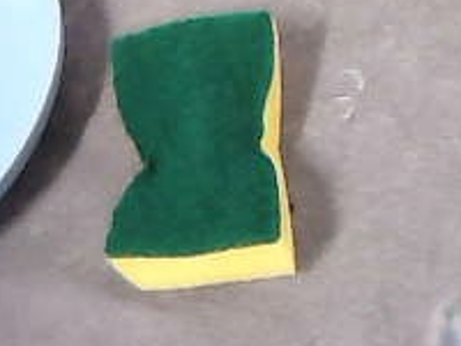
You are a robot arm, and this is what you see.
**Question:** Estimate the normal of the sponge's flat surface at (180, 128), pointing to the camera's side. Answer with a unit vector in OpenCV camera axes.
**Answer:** (-0.16, -0.37, -0.92)

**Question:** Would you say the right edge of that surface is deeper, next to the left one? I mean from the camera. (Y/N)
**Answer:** N

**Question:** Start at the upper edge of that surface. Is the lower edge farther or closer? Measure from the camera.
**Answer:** closer

